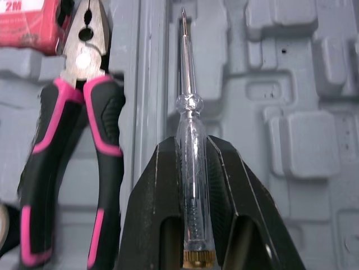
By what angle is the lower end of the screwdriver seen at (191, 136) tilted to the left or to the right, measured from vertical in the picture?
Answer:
4 deg right
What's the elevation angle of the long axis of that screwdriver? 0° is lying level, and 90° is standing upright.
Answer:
13 deg
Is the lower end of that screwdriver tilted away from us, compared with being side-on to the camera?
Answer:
no
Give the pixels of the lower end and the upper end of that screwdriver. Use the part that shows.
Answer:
(200, 268) and (183, 7)
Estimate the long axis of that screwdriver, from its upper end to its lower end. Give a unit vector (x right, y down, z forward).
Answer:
(0.04, 0.92, -0.39)
